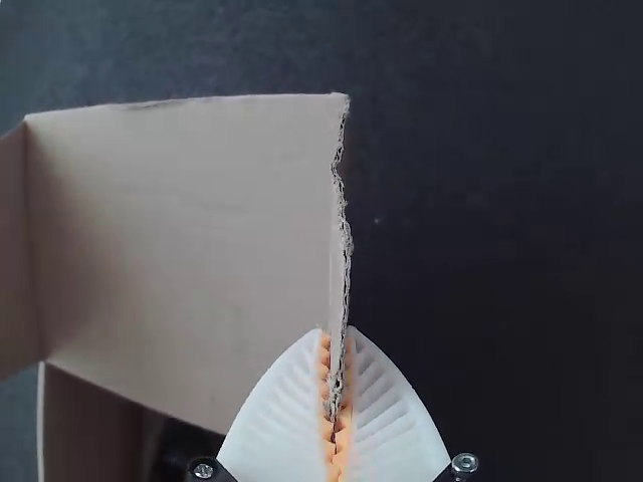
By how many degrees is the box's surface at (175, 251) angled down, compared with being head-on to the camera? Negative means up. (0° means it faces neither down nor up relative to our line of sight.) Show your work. Normal (right, down, forward): x=-0.39, y=0.16, z=-0.91
Result: 13
